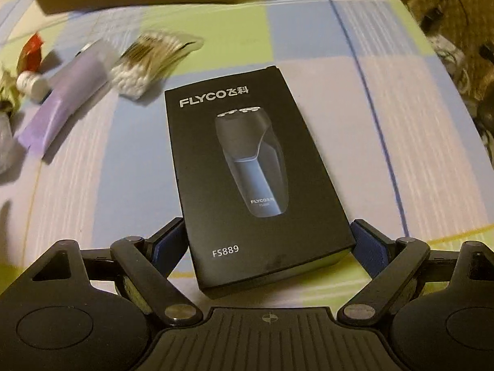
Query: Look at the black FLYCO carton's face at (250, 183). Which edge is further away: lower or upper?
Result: upper
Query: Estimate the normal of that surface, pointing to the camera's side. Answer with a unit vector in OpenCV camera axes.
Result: x=-0.07, y=-0.41, z=-0.91
